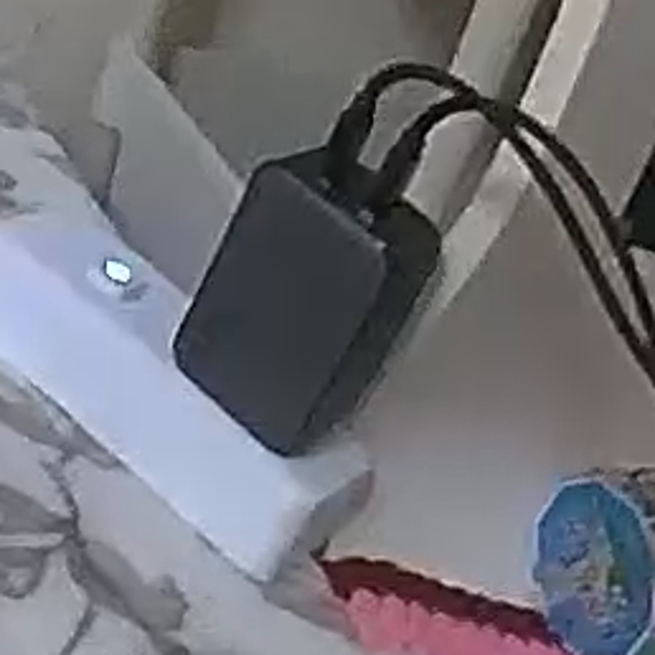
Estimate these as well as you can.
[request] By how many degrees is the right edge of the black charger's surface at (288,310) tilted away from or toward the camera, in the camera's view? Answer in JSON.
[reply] {"direction": "toward", "degrees": 26}
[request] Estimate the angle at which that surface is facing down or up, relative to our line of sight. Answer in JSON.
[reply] {"direction": "down", "degrees": 16}
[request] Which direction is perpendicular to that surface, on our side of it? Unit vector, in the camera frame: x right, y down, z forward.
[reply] [-0.40, 0.26, -0.88]
